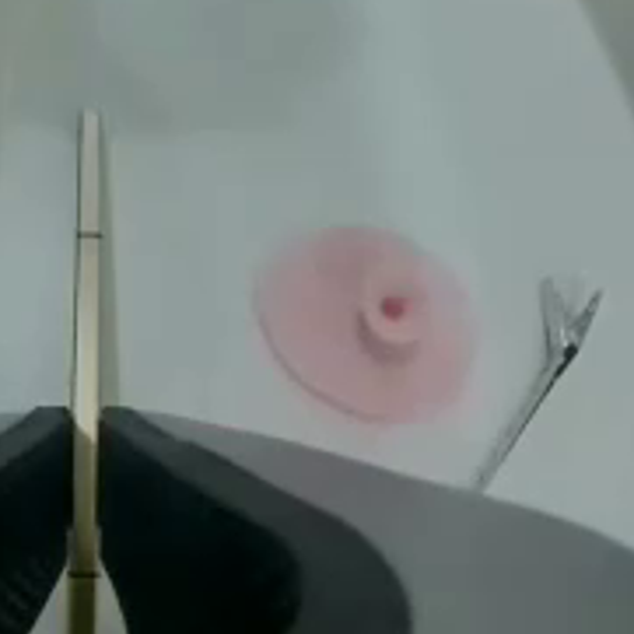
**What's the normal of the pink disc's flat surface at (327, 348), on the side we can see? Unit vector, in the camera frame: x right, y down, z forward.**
x=0.30, y=-0.18, z=-0.94

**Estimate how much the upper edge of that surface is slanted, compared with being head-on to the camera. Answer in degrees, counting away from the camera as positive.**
8

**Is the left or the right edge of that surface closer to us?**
the left edge

